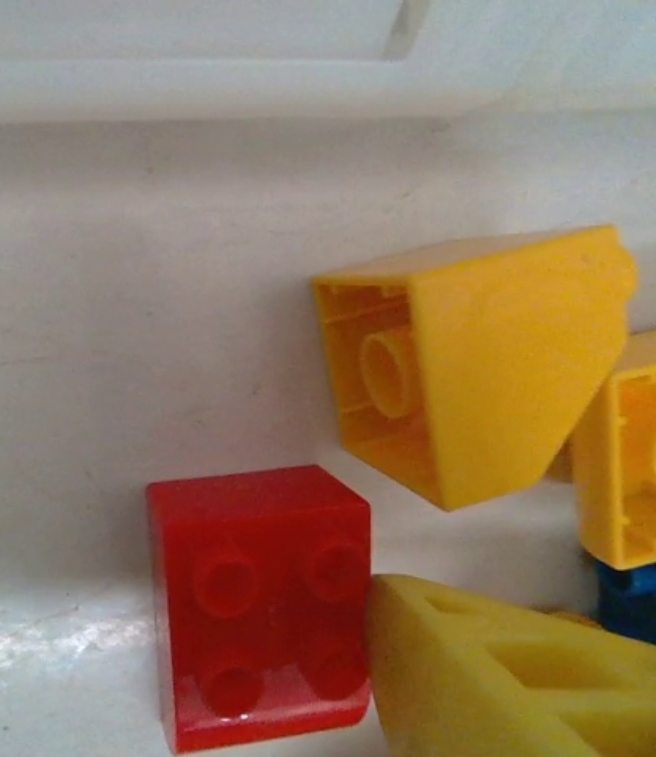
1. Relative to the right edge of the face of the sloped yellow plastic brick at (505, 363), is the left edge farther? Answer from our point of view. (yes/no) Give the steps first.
Normal (right, down, forward): [0.39, 0.17, -0.91]
Result: no
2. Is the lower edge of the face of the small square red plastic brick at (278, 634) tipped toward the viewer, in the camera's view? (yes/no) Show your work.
Normal (right, down, forward): [0.37, 0.10, -0.92]
Result: no
